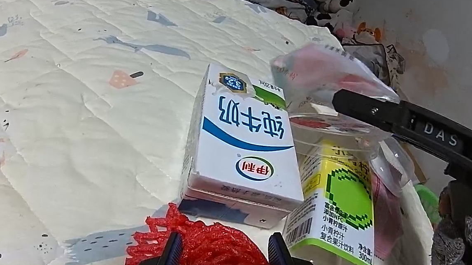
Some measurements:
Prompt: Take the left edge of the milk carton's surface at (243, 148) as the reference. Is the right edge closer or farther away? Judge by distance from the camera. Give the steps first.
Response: Normal (right, down, forward): (0.39, -0.65, -0.65)
Result: farther away

